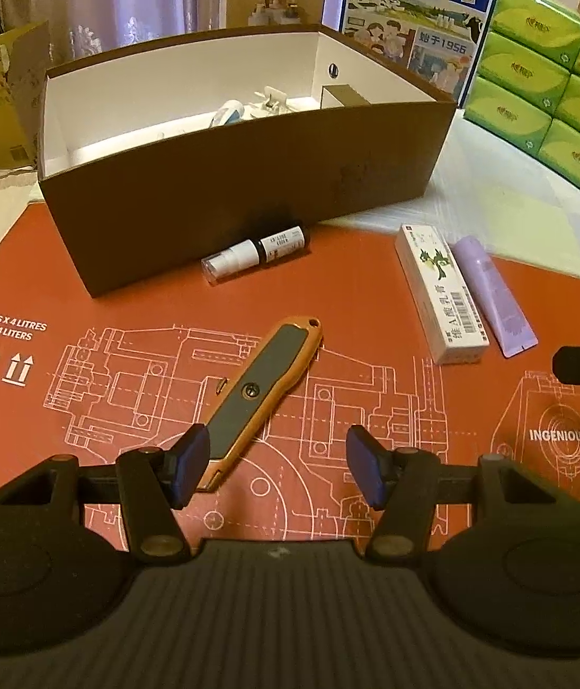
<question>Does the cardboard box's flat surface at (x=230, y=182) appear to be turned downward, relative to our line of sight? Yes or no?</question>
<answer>yes</answer>
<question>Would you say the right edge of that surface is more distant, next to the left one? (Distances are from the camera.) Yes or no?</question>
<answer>yes</answer>
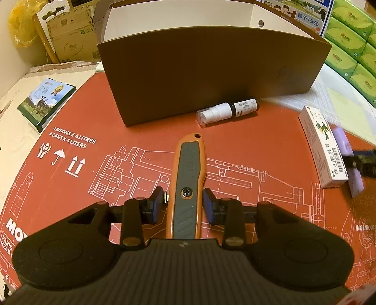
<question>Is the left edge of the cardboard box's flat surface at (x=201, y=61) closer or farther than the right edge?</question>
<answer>closer</answer>
